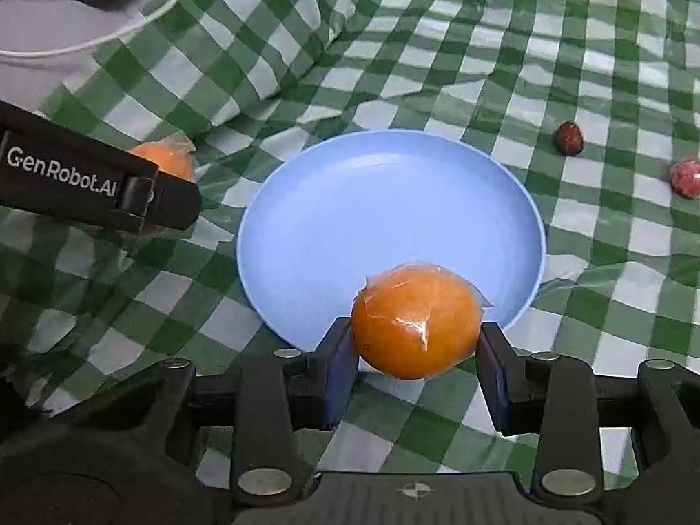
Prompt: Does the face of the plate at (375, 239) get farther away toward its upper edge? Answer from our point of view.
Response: yes

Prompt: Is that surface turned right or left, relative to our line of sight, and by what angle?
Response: 3° left

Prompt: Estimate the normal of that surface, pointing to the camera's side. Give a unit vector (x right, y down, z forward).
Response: x=-0.08, y=-0.57, z=-0.82

